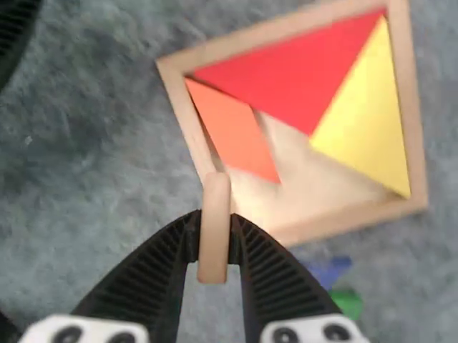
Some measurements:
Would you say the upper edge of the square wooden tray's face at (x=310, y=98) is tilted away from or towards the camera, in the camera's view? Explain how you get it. Normal (right, down, forward): (0.03, 0.36, -0.93)
Result: towards
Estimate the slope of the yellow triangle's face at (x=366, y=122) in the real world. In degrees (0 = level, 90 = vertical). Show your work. Normal (right, down, forward): (0.04, 0.36, -0.93)
Up: (0.04, 0.35, -0.94)
Result: 1 degree
